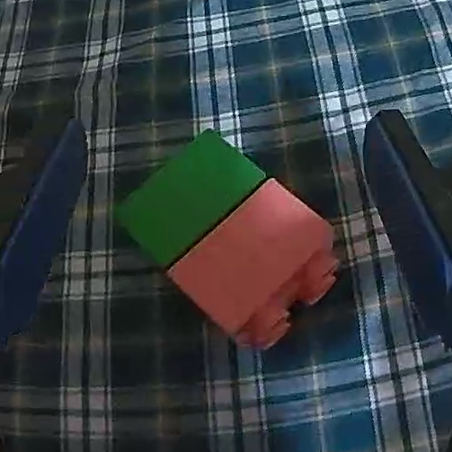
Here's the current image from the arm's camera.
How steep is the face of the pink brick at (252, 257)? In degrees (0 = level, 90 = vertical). 2°
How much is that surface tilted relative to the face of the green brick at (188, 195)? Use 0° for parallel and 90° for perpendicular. 3°
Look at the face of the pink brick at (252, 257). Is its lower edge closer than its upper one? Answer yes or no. Yes
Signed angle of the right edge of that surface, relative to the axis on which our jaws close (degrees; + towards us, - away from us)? 6
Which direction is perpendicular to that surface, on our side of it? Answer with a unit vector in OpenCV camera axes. (-0.11, -0.31, -0.95)
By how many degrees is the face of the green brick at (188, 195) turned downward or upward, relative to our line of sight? Upward by 24°
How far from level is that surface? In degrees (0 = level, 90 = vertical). 0°
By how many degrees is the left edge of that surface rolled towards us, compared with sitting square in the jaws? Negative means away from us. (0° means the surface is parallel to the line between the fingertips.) -8
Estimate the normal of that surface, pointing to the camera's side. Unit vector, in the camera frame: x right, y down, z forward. (-0.14, -0.34, -0.93)
